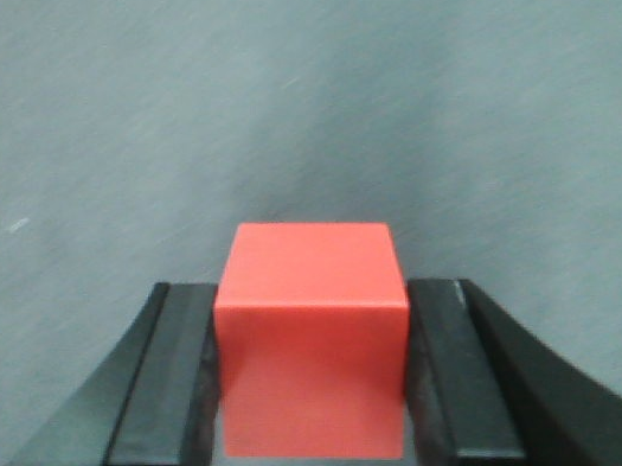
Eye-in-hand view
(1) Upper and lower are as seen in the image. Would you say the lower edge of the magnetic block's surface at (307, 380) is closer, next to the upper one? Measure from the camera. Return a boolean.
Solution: False
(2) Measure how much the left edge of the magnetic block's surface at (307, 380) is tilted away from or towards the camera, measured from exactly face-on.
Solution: 0°
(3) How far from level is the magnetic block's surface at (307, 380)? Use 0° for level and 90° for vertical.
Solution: 41°
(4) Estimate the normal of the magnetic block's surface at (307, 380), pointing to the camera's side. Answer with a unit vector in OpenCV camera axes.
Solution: [0.00, 0.51, -0.86]
